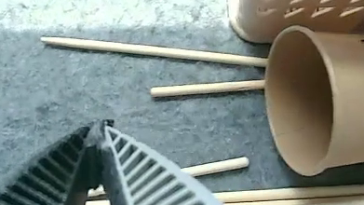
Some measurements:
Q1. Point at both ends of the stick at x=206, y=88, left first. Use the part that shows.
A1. x=151, y=92 and x=264, y=84

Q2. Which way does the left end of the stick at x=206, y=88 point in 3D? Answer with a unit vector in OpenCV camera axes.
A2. [-1.00, 0.07, -0.04]

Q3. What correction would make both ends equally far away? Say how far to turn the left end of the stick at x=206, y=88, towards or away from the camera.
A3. Turn it 5 deg away from the camera

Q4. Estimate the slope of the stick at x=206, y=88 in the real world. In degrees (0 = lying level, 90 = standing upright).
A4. 0 deg

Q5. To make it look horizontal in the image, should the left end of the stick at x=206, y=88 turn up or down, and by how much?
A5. Turn it 4 deg up

